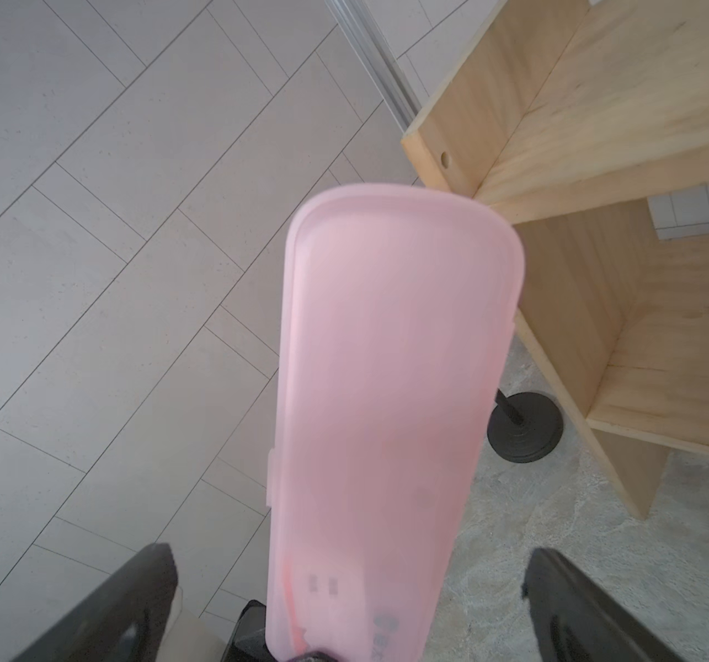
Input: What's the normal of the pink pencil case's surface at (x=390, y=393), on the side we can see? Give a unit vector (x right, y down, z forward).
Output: (-0.15, 0.31, -0.94)
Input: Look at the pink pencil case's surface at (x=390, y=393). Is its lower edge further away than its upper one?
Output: Yes
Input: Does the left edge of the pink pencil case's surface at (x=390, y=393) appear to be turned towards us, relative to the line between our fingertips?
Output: No
